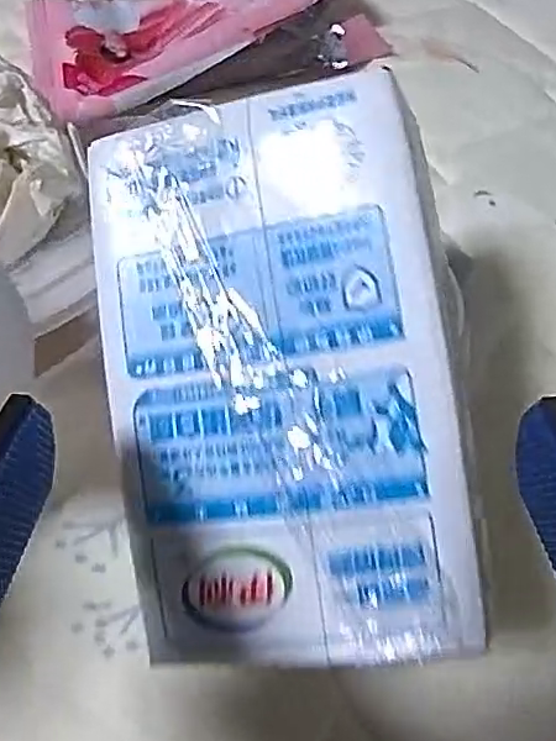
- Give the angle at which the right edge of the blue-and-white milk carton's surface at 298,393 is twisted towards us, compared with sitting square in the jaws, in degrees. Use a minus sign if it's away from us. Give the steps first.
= Normal (right, down, forward): x=-0.31, y=0.00, z=-0.95
Line between the fingertips: x=1.00, y=0.00, z=-0.01
Result: 18
